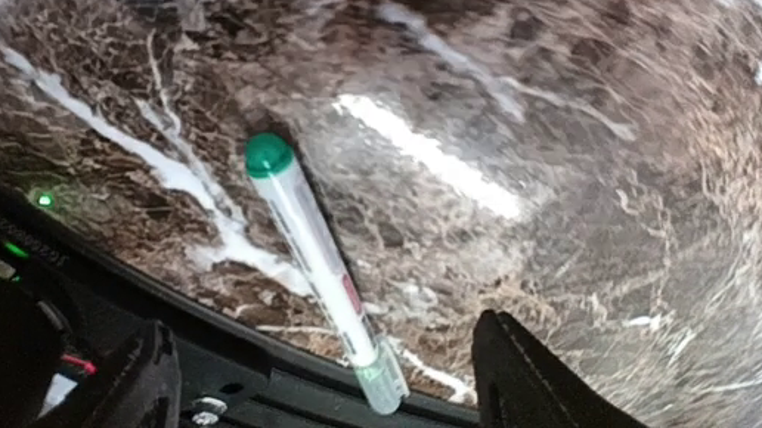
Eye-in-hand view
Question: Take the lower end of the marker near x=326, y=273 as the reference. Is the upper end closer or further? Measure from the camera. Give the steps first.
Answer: Ends: upper x=258, y=134; lower x=398, y=410
Axis, lower to upper (right, down, forward): (-0.25, -0.69, -0.68)
Result: Closer

